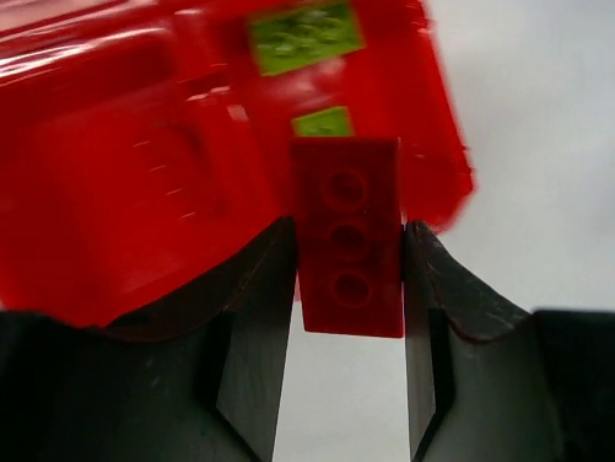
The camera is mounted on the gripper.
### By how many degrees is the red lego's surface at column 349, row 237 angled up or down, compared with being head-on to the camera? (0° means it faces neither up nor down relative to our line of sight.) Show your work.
Normal (right, down, forward): x=-0.29, y=0.30, z=-0.91
Result: 19 degrees down.

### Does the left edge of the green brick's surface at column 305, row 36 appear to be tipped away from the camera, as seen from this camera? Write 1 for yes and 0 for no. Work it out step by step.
Normal (right, down, forward): x=0.22, y=0.30, z=-0.93
Result: 0

